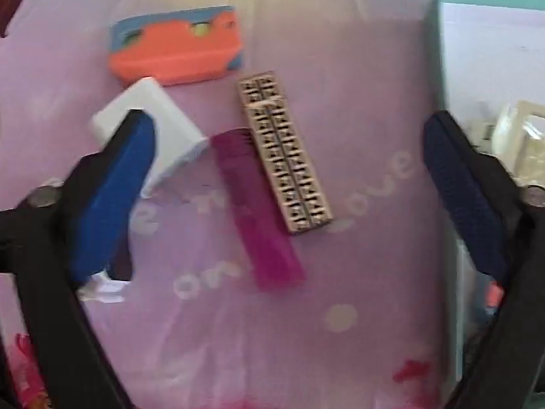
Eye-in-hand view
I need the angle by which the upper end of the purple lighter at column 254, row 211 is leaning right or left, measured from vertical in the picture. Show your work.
Ends: upper column 228, row 131; lower column 283, row 290
Result: left by 19°
